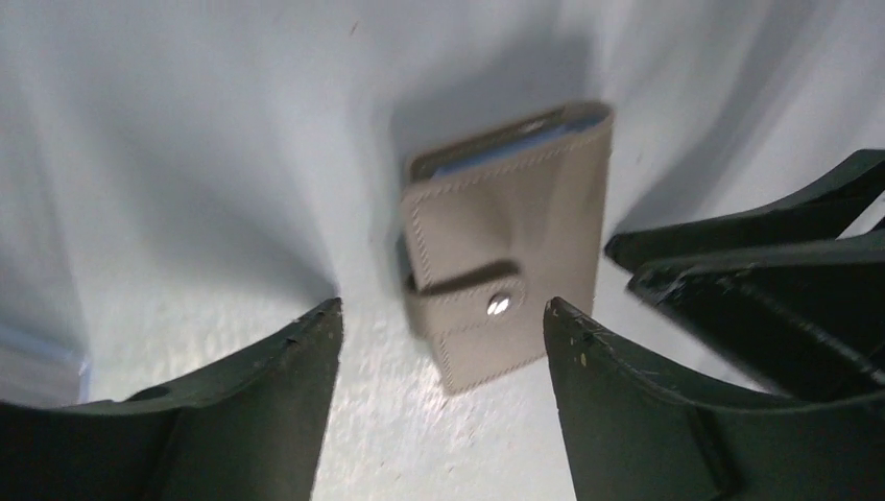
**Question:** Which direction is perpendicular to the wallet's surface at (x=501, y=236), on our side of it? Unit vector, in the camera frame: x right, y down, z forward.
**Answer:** [0.43, 0.51, -0.75]

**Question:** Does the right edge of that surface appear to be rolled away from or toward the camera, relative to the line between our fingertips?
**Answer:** away

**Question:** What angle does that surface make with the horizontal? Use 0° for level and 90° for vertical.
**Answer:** 2 deg

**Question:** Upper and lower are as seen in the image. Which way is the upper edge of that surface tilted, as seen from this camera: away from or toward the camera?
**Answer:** toward

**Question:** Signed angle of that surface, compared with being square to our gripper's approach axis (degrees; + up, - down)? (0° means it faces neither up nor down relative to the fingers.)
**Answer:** 15

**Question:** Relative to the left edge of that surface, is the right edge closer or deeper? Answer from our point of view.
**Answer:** deeper

